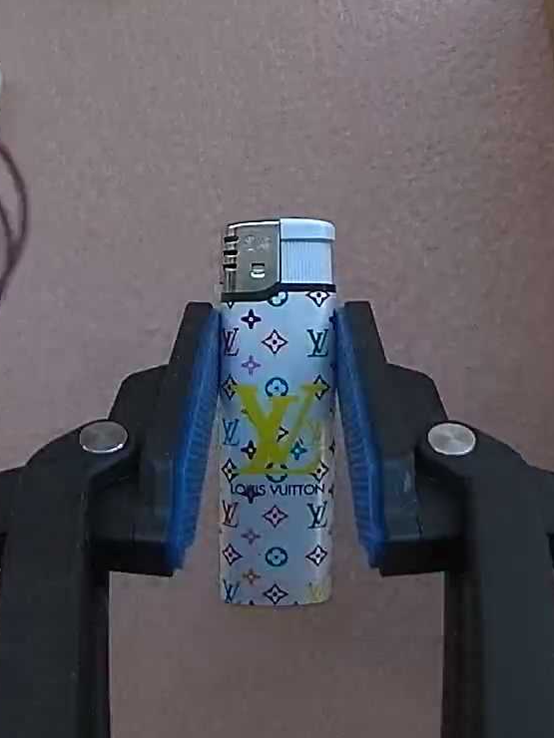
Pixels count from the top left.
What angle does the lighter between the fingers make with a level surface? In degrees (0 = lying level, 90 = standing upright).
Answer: 7°
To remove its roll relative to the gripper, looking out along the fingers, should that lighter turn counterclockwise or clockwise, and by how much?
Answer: turn it 2° clockwise
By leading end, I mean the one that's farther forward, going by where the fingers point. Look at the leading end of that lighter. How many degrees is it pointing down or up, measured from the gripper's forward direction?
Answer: 58° up
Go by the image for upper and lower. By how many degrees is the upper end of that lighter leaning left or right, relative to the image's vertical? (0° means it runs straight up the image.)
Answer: 2° left
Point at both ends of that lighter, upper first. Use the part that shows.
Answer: [268, 219] and [281, 606]
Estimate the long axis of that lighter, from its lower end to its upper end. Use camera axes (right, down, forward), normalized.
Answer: (-0.03, -1.00, -0.04)
